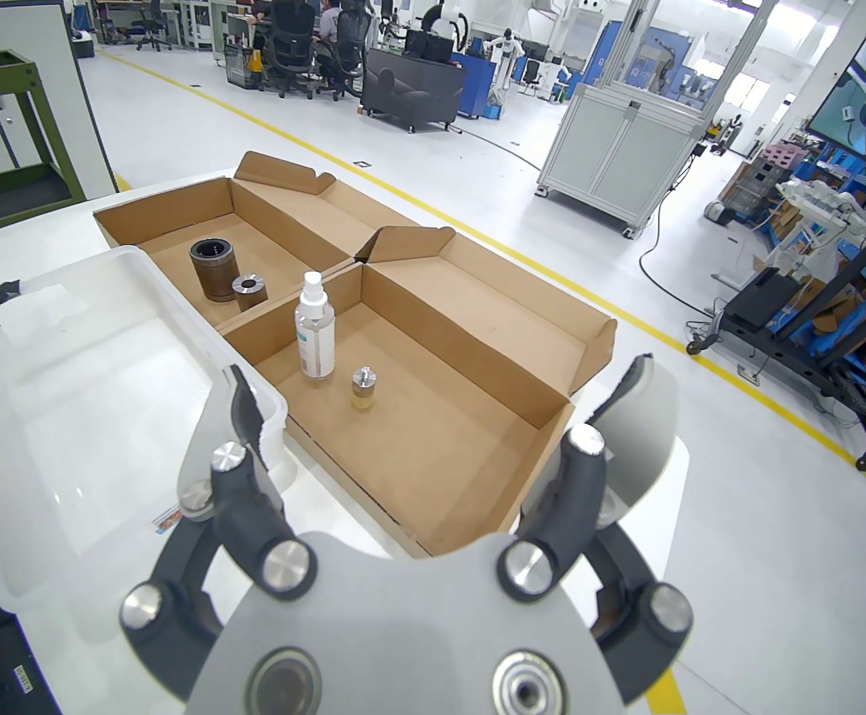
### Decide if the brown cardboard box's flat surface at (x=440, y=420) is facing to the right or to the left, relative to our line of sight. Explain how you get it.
Normal (right, down, forward): x=0.18, y=-0.61, z=-0.77
Result: to the right

